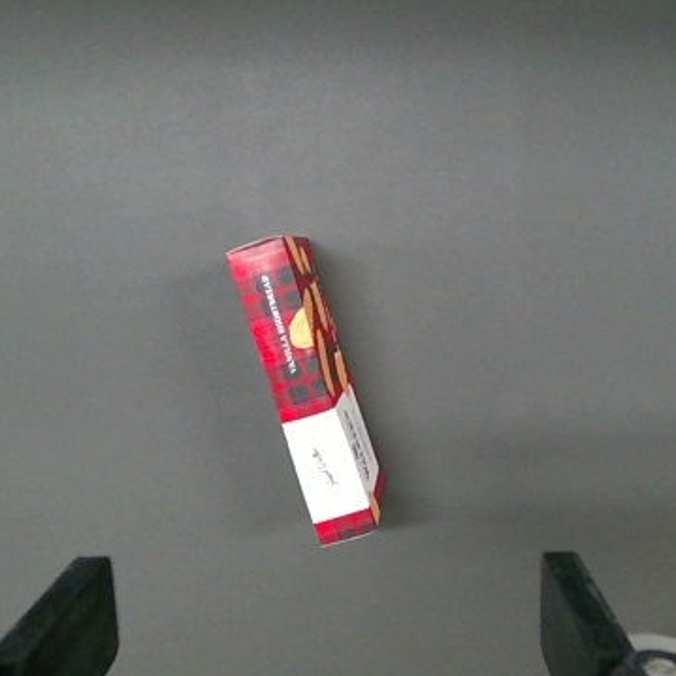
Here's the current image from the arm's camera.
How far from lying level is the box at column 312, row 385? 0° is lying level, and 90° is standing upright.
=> 2°.
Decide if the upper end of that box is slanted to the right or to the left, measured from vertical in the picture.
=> To the left.
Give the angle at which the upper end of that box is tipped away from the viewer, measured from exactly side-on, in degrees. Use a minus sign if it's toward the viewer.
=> -6
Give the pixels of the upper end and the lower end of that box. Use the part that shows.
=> column 262, row 239 and column 362, row 535
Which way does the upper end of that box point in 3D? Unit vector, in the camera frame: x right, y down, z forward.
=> [-0.32, -0.95, -0.05]
